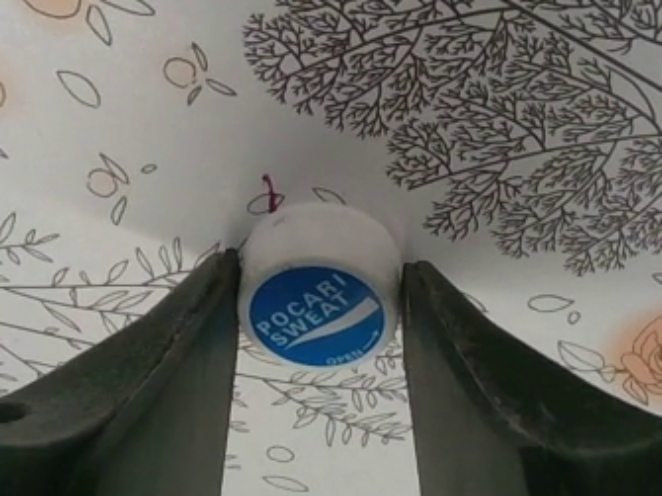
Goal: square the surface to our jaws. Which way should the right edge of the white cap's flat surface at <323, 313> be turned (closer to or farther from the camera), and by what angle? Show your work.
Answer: Normal (right, down, forward): (-0.05, 0.61, -0.79)
Line between the fingertips: (1.00, 0.00, 0.00)
Result: Turn it 3 degrees farther from the camera.
